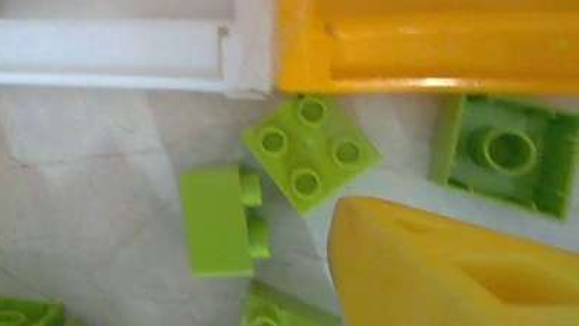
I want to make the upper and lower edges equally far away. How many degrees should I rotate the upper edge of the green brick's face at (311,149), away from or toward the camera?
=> Turn it away from the camera by 2°.
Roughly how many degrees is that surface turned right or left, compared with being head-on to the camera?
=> Right by 3°.
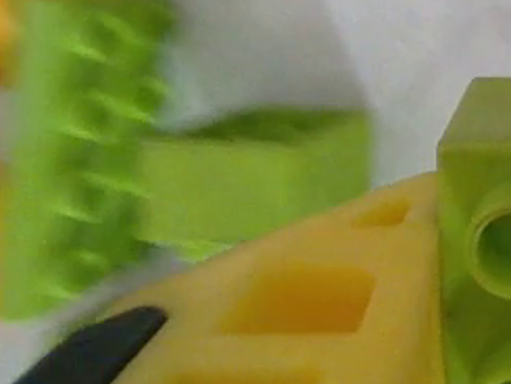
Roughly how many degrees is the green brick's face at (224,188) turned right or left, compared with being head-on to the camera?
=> Left by 36°.
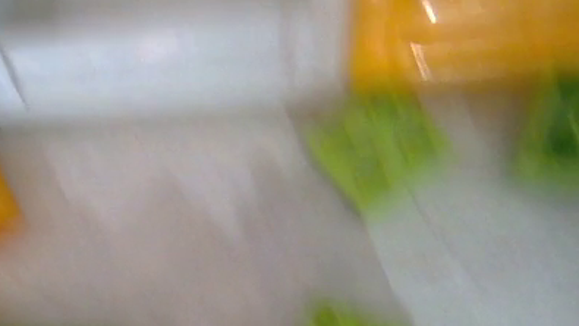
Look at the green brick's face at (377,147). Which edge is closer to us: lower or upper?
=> The lower edge.
